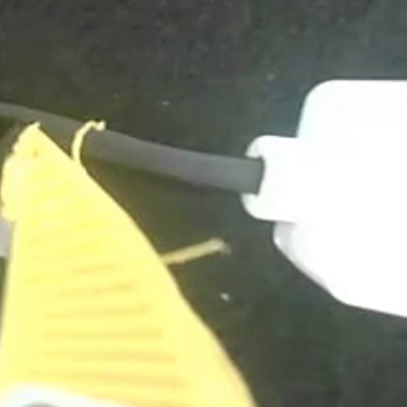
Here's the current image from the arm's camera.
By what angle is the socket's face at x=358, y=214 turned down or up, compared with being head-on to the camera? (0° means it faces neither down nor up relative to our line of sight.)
Down by 9 degrees
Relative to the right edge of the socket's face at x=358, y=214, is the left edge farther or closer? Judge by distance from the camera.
Farther
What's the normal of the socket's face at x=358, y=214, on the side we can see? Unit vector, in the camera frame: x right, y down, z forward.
x=-0.41, y=0.14, z=-0.90
